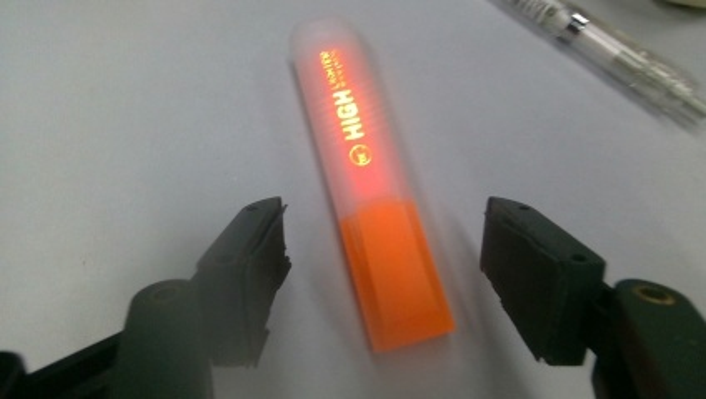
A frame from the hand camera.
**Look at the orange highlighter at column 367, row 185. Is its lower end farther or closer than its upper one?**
Closer

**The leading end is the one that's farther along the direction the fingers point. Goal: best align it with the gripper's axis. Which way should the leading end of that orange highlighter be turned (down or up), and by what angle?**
Turn it down by 50 deg

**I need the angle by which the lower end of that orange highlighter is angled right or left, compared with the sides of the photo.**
Right by 17 deg

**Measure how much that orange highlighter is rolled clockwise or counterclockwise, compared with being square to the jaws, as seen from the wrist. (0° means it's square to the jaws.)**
Counterclockwise by 19 deg

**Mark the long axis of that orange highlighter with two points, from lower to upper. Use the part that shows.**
column 416, row 343 and column 317, row 24

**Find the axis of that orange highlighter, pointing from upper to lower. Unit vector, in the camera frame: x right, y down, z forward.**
[0.26, 0.90, -0.36]

